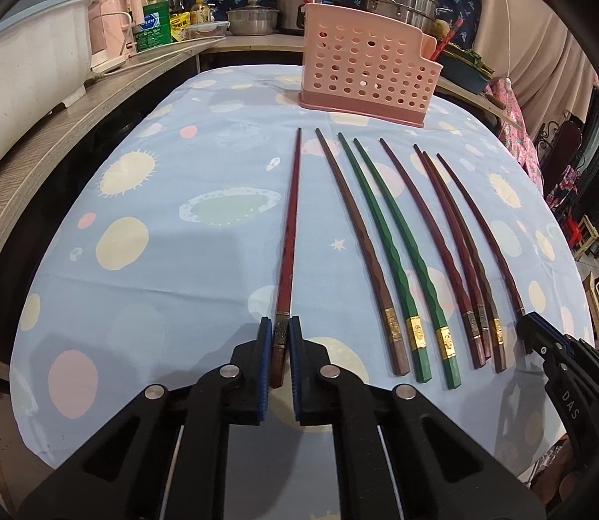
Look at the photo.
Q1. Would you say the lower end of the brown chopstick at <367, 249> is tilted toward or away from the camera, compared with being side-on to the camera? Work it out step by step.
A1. Ends: lower <403, 375>; upper <316, 128>
Axis, upper to lower (right, down, forward): x=0.16, y=0.85, z=-0.51
Result: Toward.

